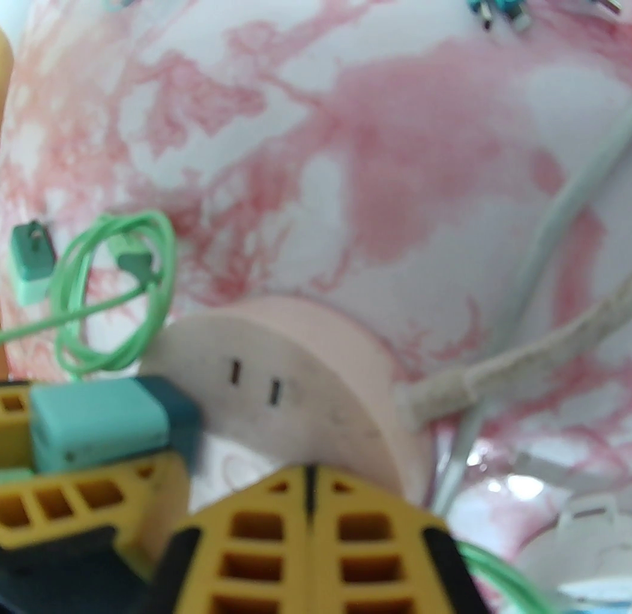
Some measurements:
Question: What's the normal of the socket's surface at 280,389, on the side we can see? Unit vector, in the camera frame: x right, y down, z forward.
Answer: x=-0.43, y=0.10, z=-0.90

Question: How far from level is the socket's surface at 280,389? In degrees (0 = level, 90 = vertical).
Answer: 9°

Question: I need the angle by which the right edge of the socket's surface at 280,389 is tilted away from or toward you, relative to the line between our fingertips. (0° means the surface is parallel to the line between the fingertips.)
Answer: 26° toward

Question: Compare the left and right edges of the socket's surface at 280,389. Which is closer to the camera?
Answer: Right

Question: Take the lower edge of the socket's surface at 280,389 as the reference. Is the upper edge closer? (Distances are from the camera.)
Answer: Yes

